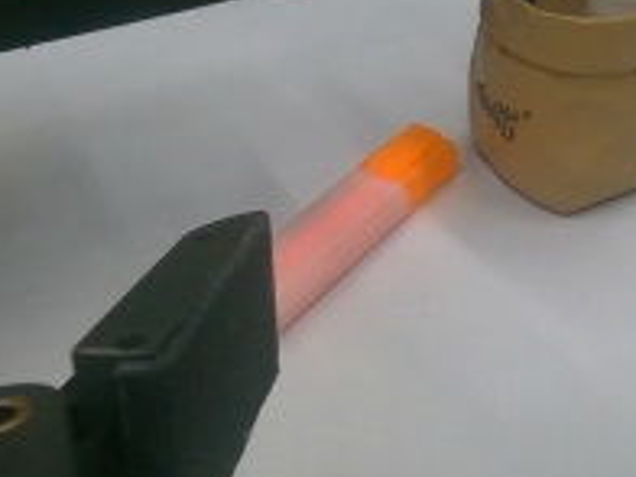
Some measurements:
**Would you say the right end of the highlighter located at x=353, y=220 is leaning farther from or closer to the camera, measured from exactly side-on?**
farther

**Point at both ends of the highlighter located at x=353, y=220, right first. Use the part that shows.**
x=443, y=134 and x=260, y=309

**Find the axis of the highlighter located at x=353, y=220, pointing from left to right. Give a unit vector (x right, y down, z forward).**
[0.63, -0.59, 0.50]

